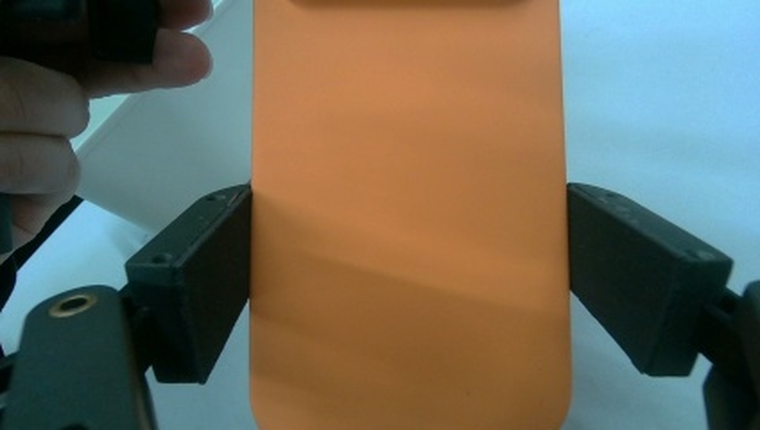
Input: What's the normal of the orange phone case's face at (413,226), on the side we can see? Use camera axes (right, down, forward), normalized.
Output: [-0.05, -0.03, -1.00]
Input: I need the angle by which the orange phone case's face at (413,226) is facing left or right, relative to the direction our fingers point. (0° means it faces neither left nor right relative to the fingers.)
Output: 3 degrees left
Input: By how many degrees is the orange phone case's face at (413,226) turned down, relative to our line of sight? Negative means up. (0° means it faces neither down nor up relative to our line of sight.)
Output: 0
